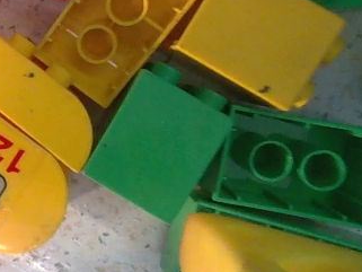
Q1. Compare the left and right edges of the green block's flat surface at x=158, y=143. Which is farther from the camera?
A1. the right edge

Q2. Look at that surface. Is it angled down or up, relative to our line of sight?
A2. down

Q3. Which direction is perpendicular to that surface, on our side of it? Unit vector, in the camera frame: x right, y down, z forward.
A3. (0.24, 0.15, -0.96)

